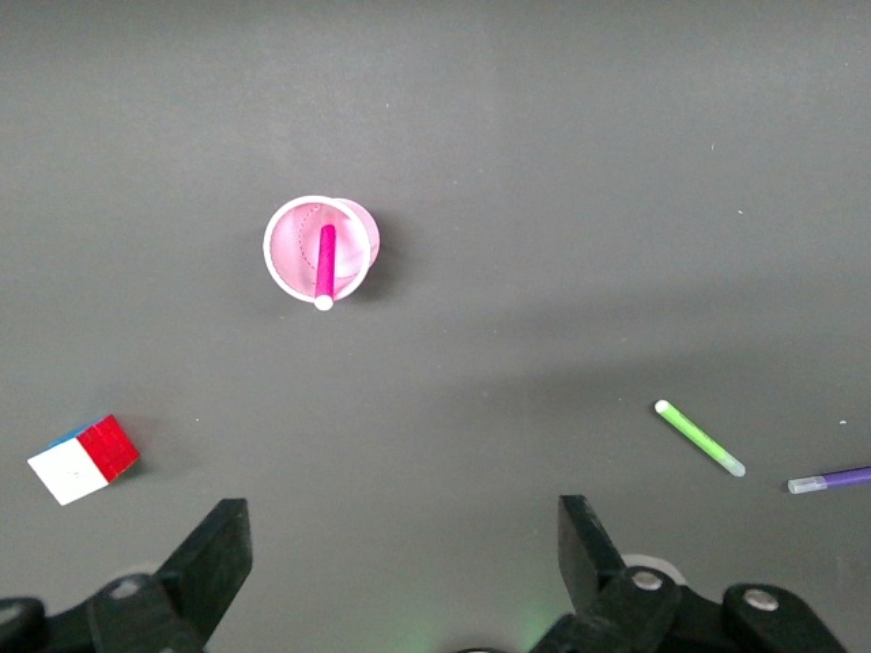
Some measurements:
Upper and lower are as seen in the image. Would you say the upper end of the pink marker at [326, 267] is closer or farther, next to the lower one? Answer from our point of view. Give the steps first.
Ends: upper [329, 224]; lower [323, 309]
Axis, lower to upper (right, down, forward): (-0.08, -0.77, 0.64)
Result: farther
